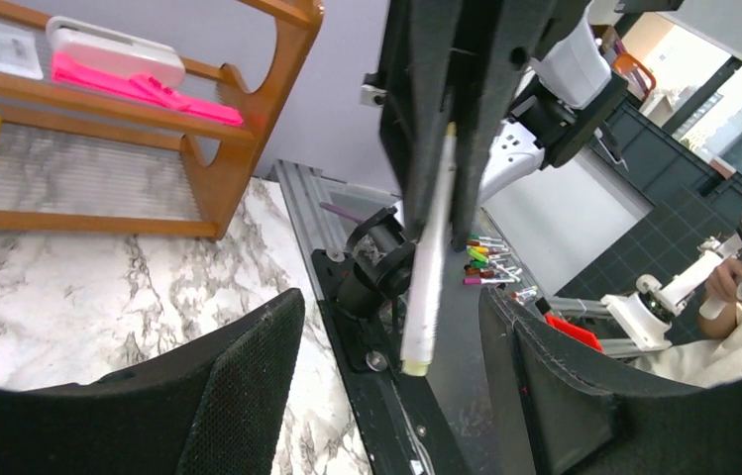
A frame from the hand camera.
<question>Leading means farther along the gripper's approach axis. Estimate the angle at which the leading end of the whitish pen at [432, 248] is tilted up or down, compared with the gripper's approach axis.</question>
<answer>41° up</answer>
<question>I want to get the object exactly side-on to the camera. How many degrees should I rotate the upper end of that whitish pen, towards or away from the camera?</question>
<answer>turn it 1° away from the camera</answer>
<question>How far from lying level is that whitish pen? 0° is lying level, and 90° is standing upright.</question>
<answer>51°</answer>
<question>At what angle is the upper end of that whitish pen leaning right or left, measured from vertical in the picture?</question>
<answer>10° right</answer>
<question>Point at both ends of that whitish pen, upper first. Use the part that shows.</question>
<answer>[454, 122] and [411, 375]</answer>
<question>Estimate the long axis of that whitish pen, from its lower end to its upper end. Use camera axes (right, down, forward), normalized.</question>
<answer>x=0.16, y=-0.99, z=-0.02</answer>
